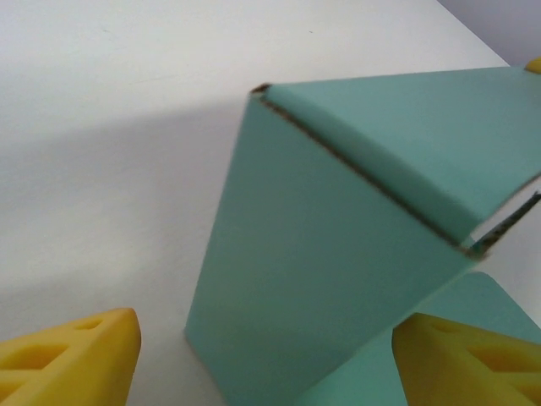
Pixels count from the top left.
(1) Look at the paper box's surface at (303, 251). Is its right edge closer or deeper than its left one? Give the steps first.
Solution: Normal (right, down, forward): [-0.64, 0.38, -0.66]
Result: Closer.
